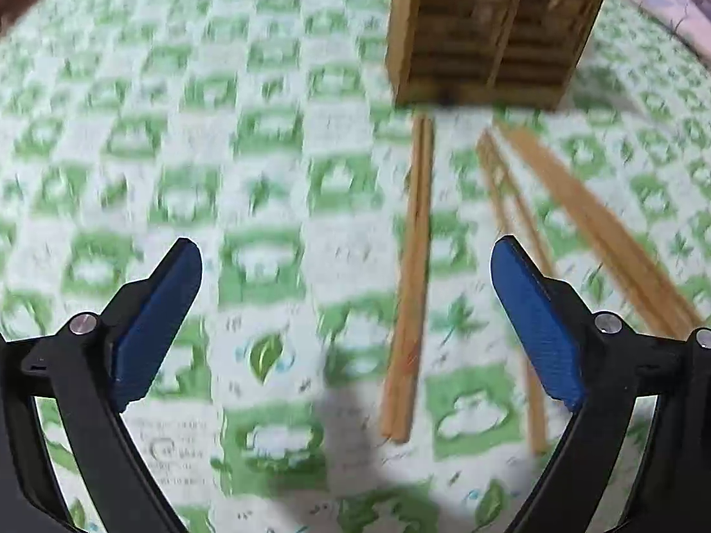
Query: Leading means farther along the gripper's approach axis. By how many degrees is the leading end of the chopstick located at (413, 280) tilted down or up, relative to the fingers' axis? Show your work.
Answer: Ends: upper (423, 114); lower (394, 442)
Axis, lower to upper (right, down, forward): (0.15, -0.89, 0.43)
Fingers: (-0.03, -0.56, 0.83)
Result: 30° up.
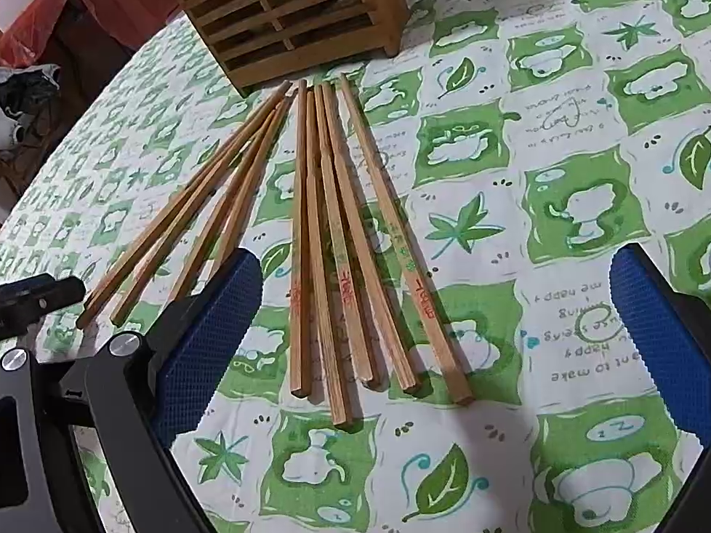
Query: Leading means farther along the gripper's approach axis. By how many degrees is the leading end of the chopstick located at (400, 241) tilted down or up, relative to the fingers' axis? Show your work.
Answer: Ends: upper (344, 74); lower (463, 404)
Axis, lower to upper (right, down, forward): (-0.19, -0.77, 0.61)
Fingers: (0.16, -0.54, 0.83)
Result: 21° up.
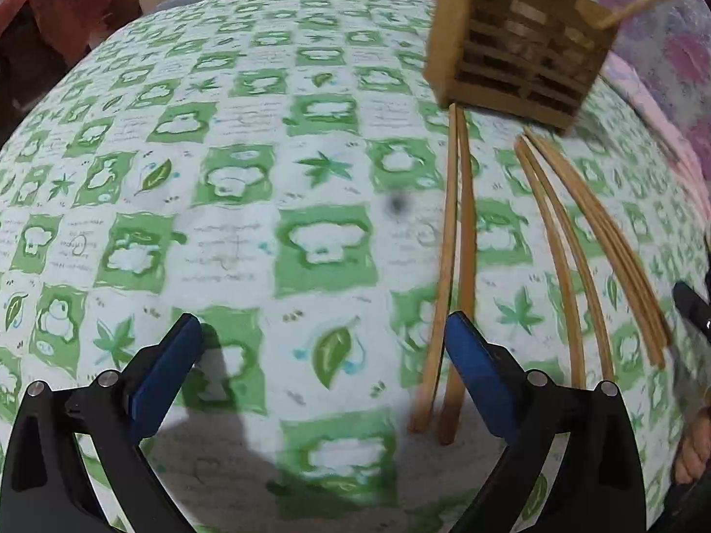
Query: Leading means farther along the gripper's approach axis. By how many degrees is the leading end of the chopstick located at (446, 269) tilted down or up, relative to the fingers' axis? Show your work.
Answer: Ends: upper (450, 104); lower (416, 432)
Axis, lower to upper (right, down, forward): (0.24, -0.87, 0.44)
Fingers: (-0.11, -0.37, 0.92)
Result: 43° up.
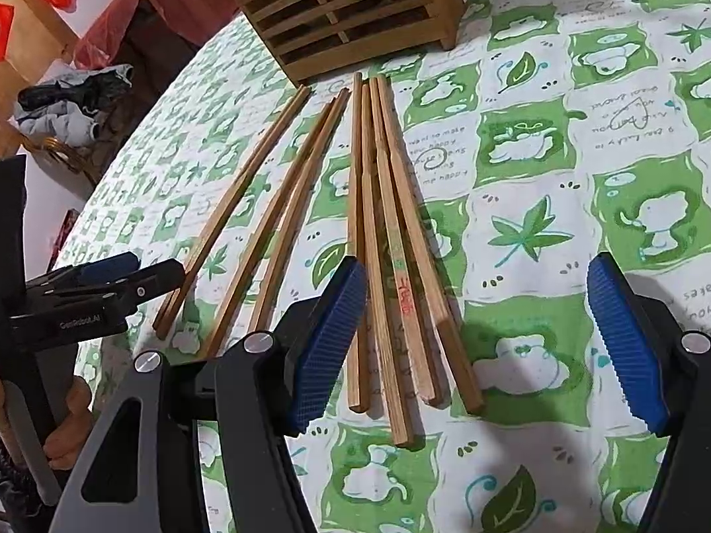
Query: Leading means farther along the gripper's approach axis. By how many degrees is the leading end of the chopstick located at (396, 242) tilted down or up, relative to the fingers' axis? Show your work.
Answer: Ends: upper (372, 76); lower (430, 405)
Axis, lower to upper (right, down, forward): (-0.07, -0.83, 0.56)
Fingers: (0.27, -0.50, 0.82)
Result: 28° up.
